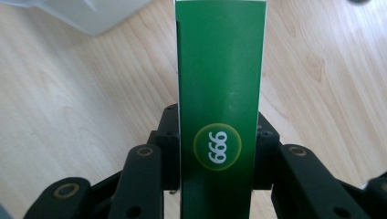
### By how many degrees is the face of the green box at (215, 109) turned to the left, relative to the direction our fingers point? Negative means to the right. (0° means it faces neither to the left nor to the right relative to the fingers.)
2

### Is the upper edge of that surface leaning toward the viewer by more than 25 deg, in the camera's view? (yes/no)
no

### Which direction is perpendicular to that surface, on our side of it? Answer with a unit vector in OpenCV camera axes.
x=-0.02, y=0.23, z=-0.97

